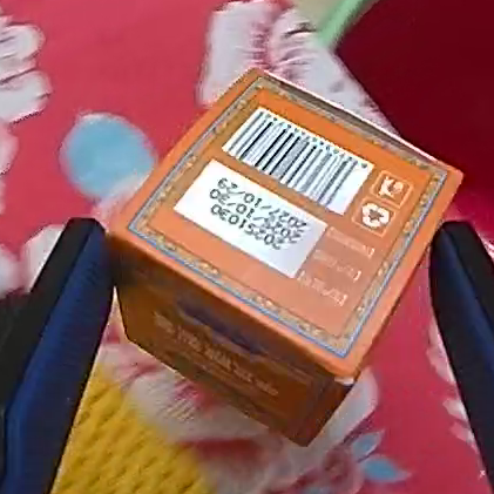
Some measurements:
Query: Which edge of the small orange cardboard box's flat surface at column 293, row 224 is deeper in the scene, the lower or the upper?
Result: The upper edge
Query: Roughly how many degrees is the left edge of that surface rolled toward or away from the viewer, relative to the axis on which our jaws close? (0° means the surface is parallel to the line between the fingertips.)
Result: Toward the viewer by 4°
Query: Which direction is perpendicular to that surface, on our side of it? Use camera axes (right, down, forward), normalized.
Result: [0.05, -0.43, -0.90]
